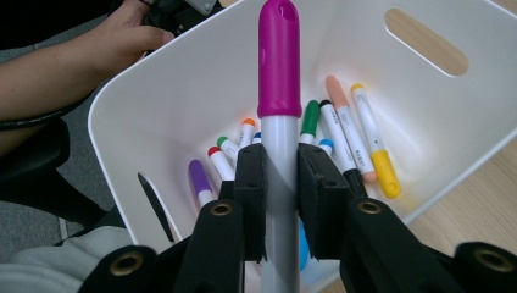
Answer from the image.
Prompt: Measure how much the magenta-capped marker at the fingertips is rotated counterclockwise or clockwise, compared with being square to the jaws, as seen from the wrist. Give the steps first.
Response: Ends: upper (279,0); lower (280,117)
Axis, lower to upper (right, down, forward): [0.00, -1.00, 0.03]
Fingers: [-0.01, -0.31, 0.95]
Result: 1 deg CCW.

